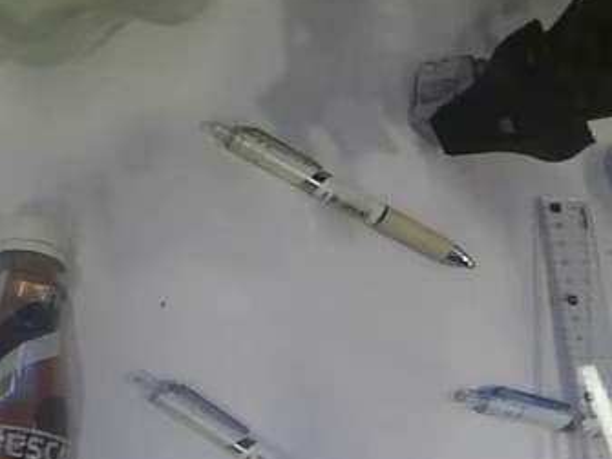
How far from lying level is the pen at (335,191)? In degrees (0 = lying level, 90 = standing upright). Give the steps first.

Ends: right (472,268); left (205,118)
Axis, left to right (right, down, forward): [0.84, 0.50, 0.20]
Up: [0.41, -0.28, -0.87]
Result: 2°

